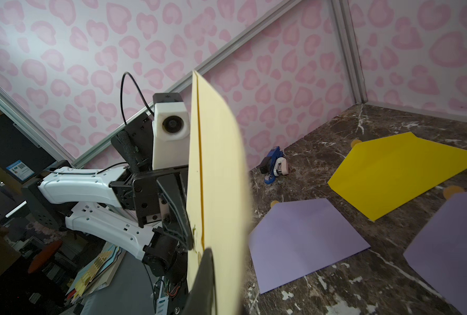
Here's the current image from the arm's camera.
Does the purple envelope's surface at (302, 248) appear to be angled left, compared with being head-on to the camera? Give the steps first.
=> Normal (right, down, forward): [-0.50, -0.74, -0.46]
Result: yes
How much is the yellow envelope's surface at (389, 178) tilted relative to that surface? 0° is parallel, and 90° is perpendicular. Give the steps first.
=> Normal (right, down, forward): [-0.50, -0.74, -0.44]
Other normal: [-0.50, -0.74, -0.46]
Result: 1°
